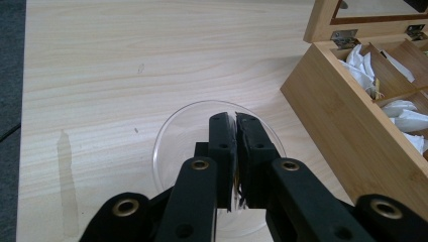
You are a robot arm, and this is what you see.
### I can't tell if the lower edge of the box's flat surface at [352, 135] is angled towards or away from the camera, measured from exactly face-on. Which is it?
Away from the camera.

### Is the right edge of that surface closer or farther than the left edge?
Closer.

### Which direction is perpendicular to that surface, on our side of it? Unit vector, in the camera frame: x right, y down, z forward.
(-0.90, 0.19, -0.38)

